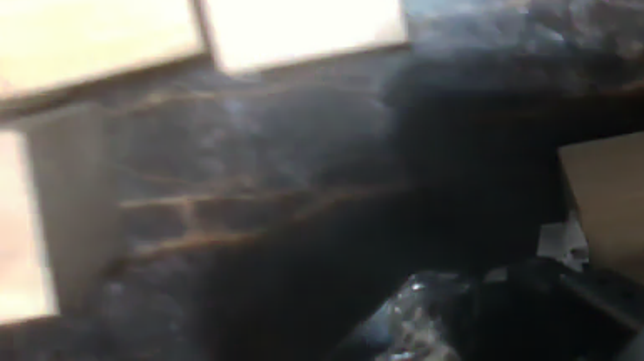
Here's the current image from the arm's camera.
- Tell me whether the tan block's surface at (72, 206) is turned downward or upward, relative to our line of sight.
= up
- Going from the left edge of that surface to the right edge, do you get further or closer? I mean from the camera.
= further
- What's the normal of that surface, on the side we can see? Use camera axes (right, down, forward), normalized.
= x=0.98, y=-0.13, z=-0.11
